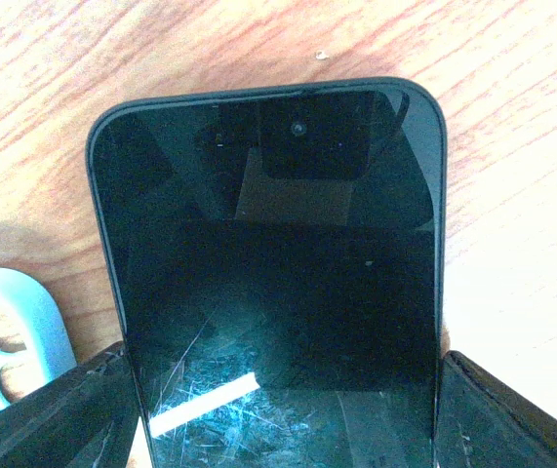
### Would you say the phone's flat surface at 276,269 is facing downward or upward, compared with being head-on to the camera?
downward

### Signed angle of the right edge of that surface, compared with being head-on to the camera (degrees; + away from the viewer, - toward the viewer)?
-3

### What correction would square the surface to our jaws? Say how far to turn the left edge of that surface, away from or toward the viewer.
turn it 1° toward the viewer

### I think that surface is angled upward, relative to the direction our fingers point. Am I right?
yep

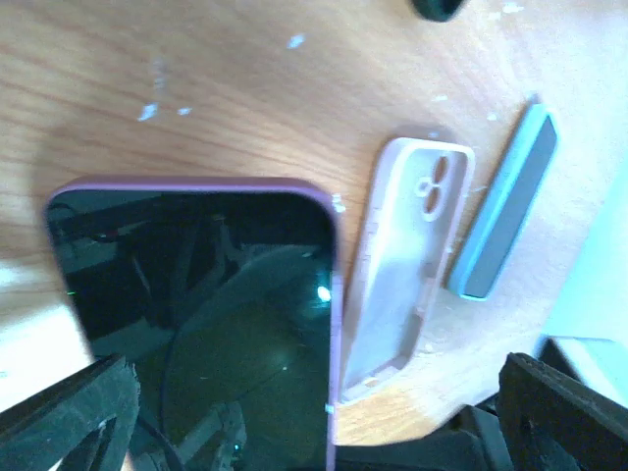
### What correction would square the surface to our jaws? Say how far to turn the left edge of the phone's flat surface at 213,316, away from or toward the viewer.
0°

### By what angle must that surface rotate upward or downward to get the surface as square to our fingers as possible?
turn it 3° upward

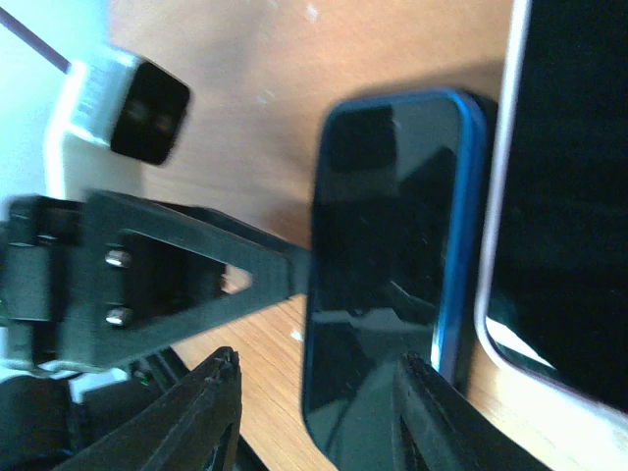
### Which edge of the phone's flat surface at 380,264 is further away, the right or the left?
the left edge

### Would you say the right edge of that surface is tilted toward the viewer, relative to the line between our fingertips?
yep

